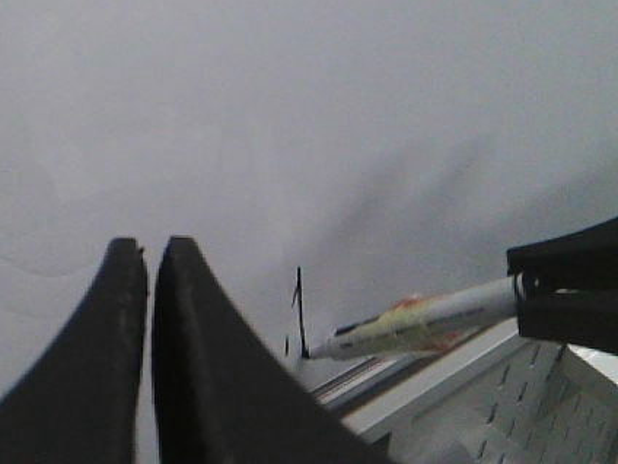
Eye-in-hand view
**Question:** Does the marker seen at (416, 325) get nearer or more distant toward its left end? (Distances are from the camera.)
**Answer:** more distant

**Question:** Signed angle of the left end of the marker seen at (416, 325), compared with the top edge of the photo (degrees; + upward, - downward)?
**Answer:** -16

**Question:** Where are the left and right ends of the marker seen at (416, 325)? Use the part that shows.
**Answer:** (304, 358) and (537, 290)

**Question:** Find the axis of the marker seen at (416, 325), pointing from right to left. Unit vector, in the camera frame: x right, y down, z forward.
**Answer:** (-0.65, 0.33, 0.68)

